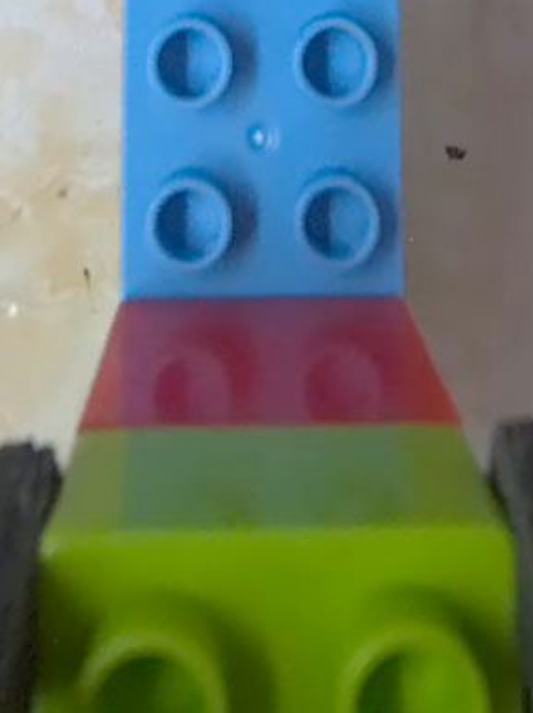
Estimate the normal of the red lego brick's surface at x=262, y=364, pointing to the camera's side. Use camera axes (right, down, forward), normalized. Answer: x=-0.02, y=-0.96, z=-0.28
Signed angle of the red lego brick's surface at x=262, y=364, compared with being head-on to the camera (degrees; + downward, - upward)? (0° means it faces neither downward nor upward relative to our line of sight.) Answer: -73
